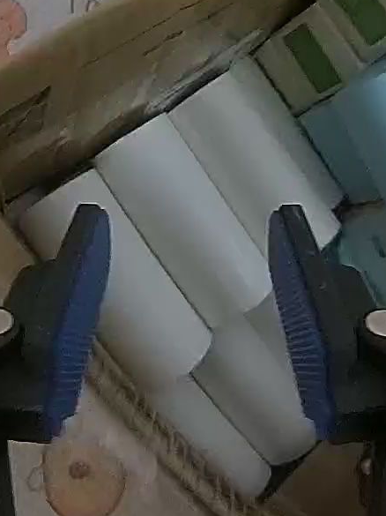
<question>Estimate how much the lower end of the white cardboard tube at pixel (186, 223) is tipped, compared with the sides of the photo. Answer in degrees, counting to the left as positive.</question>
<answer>-33</answer>
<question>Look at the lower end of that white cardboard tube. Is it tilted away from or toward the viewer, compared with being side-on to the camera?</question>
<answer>away</answer>
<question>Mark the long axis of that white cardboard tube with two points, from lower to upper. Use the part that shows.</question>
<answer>(245, 312) and (129, 133)</answer>
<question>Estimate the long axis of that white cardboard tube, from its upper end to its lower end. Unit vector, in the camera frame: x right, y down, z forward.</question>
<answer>x=0.53, y=0.82, z=0.20</answer>
